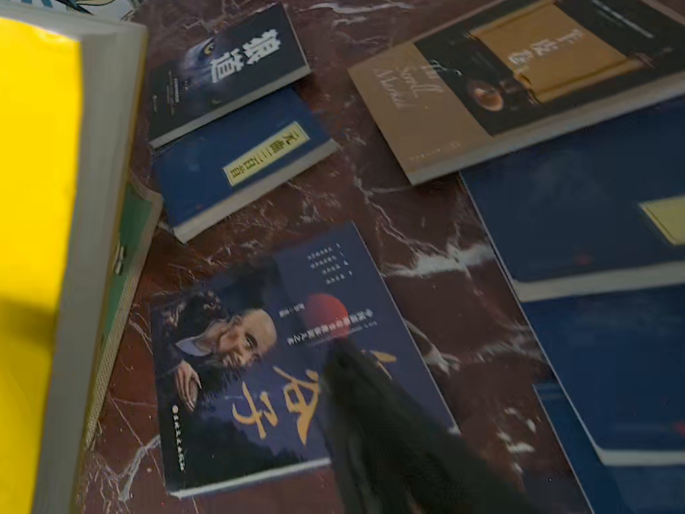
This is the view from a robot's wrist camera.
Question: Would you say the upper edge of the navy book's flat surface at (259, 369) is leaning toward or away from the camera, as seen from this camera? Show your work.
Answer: Normal (right, down, forward): (-0.24, -0.41, -0.88)
Result: Away.

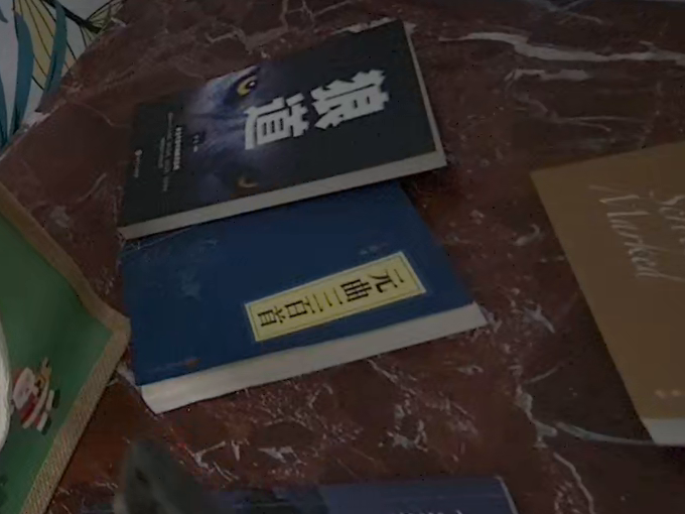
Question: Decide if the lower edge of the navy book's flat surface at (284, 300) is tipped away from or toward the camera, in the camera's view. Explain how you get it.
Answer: Normal (right, down, forward): (-0.29, -0.62, -0.73)
Result: Toward.

